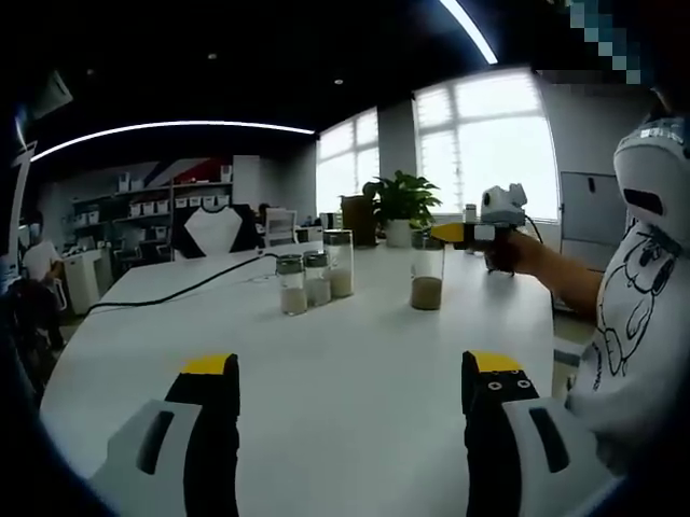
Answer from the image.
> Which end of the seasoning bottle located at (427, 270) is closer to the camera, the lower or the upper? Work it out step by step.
Ends: upper (426, 230); lower (425, 309)
Axis, lower to upper (right, down, forward): x=-0.07, y=-0.98, z=-0.19
Result: Upper.
